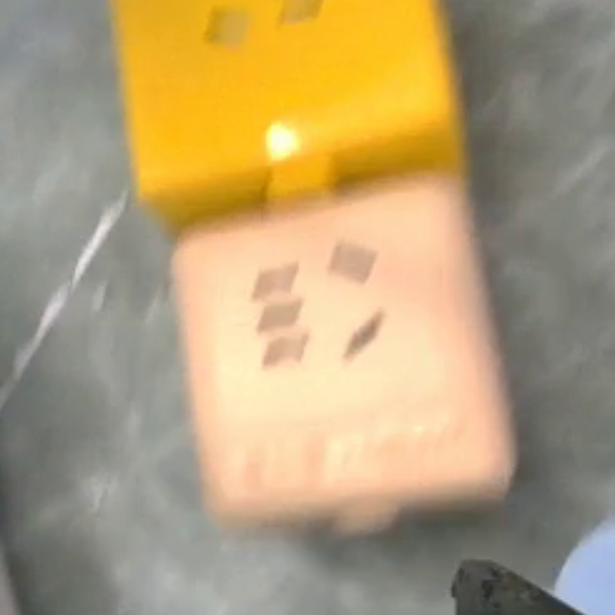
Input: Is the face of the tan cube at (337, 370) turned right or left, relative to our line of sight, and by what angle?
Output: 7 degrees left.
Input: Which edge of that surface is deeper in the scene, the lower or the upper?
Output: Upper.
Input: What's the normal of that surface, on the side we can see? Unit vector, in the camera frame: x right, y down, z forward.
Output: (-0.15, -0.22, -0.96)
